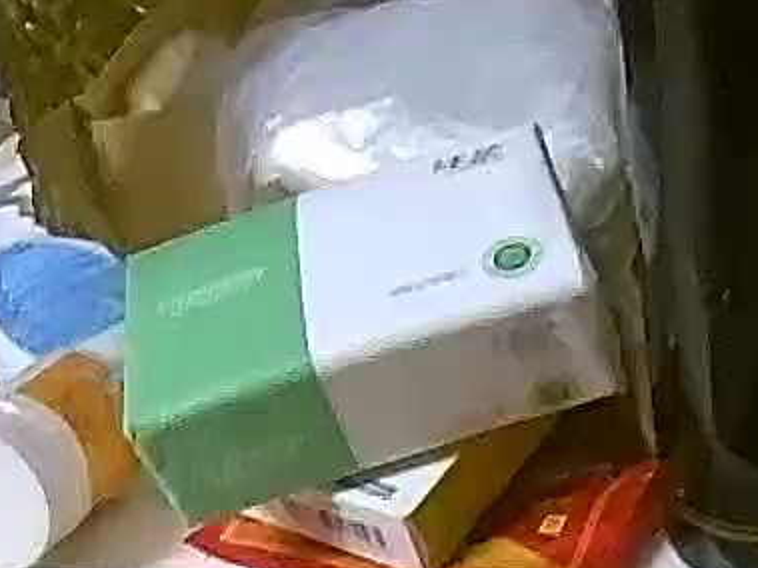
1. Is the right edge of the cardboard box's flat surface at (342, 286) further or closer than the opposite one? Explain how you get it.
Normal (right, down, forward): x=-0.31, y=-0.74, z=-0.60
Result: closer
